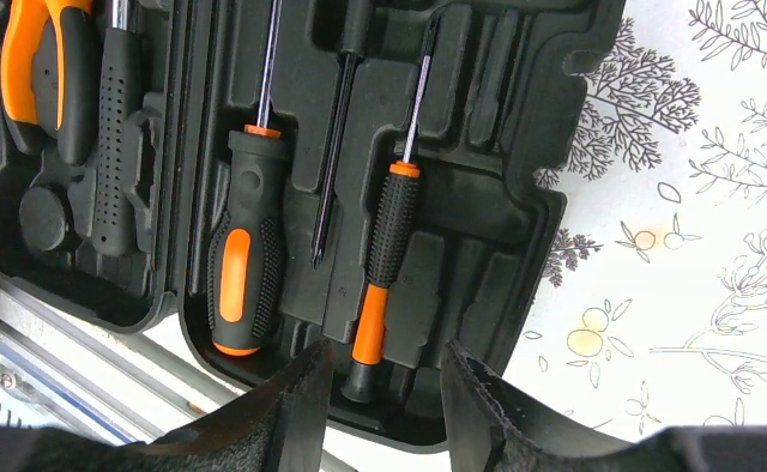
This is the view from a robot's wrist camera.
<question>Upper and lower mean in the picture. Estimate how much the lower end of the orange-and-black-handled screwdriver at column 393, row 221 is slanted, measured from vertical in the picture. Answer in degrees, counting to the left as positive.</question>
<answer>12</answer>
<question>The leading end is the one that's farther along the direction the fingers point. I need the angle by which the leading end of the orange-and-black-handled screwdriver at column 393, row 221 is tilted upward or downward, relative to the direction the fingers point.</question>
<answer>Up by 55°.</answer>
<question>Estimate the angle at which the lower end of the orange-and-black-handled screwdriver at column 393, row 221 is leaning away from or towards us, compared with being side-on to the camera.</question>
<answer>Away by 7°.</answer>
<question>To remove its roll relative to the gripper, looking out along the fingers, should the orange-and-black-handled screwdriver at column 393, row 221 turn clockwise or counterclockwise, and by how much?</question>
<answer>Turn it CCW by 14°.</answer>
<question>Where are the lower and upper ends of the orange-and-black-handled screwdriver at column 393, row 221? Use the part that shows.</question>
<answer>column 356, row 401 and column 434, row 19</answer>
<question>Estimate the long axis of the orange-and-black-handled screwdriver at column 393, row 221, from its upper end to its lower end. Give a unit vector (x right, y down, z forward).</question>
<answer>(-0.20, 0.97, 0.14)</answer>
